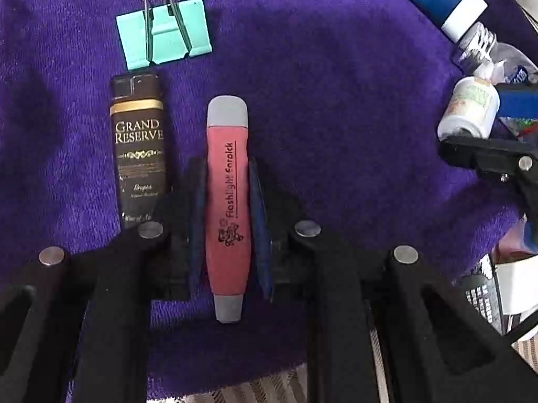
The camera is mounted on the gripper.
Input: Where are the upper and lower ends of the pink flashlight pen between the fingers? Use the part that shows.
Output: <225, 95> and <229, 323>
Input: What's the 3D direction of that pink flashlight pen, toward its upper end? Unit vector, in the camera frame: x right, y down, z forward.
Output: x=-0.05, y=-0.99, z=0.10
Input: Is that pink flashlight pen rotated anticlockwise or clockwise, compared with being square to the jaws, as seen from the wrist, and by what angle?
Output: anticlockwise by 1°
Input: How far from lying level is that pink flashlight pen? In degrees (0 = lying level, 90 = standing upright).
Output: 2°
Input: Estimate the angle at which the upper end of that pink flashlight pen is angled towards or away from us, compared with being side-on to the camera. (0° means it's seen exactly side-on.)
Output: away by 5°
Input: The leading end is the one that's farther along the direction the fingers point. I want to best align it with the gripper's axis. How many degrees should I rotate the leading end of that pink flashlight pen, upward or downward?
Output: turn it down by 48°
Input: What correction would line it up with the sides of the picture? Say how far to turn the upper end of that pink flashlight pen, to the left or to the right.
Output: turn it right by 1°
